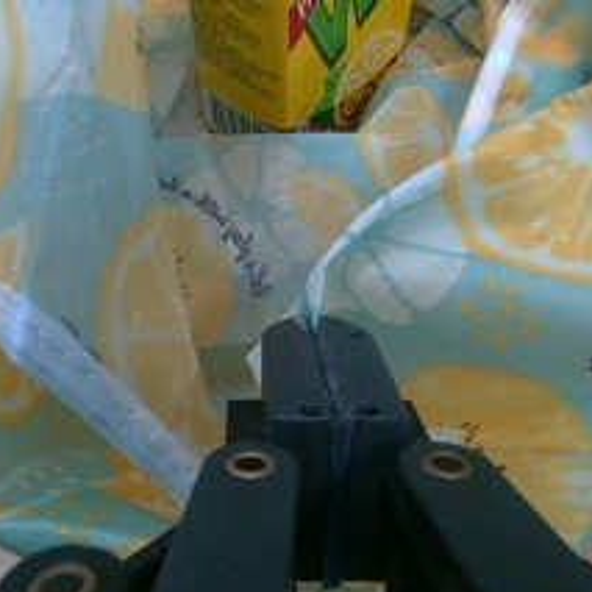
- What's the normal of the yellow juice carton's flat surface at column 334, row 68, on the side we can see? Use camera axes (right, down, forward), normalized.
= x=0.75, y=0.54, z=-0.37
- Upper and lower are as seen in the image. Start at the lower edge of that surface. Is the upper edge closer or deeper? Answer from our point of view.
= Closer
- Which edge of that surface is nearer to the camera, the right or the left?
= The left edge
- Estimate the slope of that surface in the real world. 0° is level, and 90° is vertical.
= 86 degrees
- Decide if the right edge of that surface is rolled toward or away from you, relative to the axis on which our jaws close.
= Away from me
